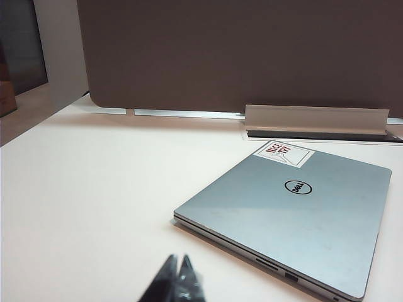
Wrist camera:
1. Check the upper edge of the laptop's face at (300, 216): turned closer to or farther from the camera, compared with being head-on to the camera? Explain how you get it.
Normal (right, down, forward): [0.03, -0.92, -0.40]
Result: farther
